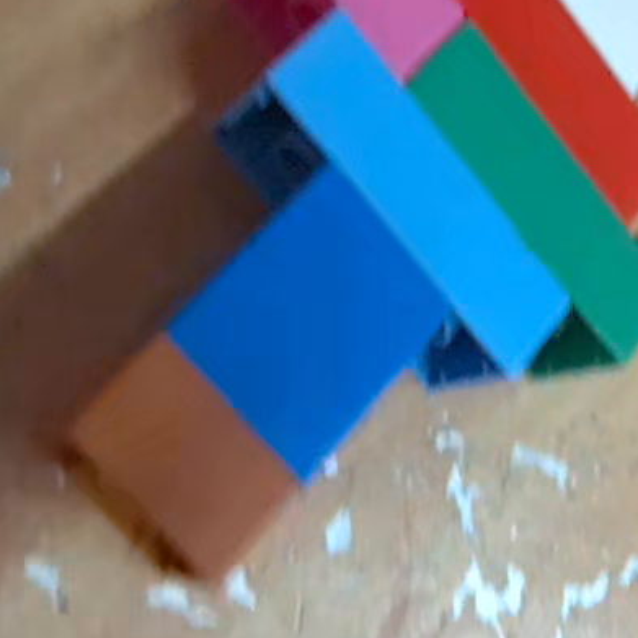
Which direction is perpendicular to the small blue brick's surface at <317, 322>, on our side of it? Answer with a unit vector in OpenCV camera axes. x=0.22, y=-0.07, z=-0.97
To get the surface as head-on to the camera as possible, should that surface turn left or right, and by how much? turn it left by 13°
